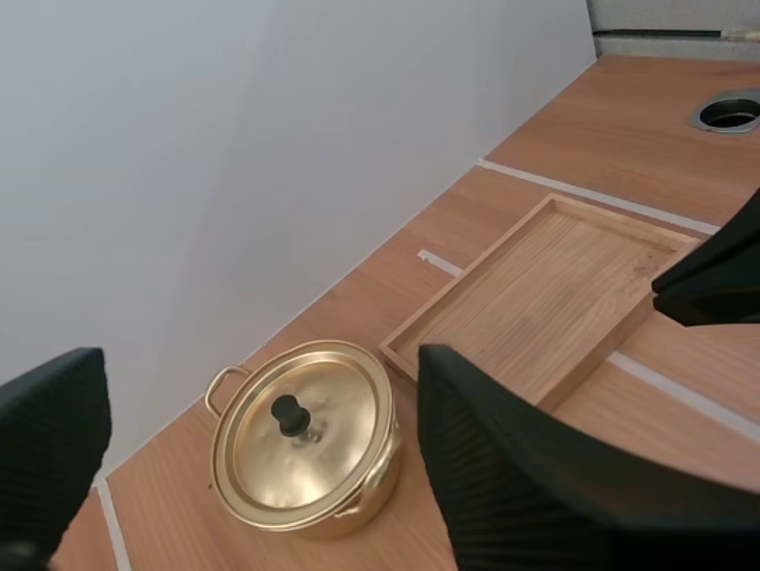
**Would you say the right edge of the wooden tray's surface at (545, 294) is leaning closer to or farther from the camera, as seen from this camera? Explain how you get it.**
Normal (right, down, forward): x=-0.37, y=-0.66, z=-0.66
Result: closer to the camera

